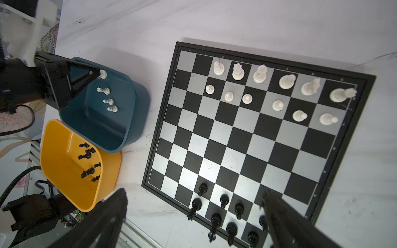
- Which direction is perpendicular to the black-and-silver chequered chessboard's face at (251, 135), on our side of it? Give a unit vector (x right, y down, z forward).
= [-0.32, 0.06, -0.95]
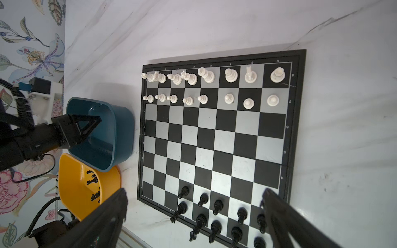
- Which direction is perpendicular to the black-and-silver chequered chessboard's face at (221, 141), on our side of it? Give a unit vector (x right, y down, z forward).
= [-0.43, 0.06, -0.90]
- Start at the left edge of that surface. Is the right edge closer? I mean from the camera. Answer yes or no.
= Yes
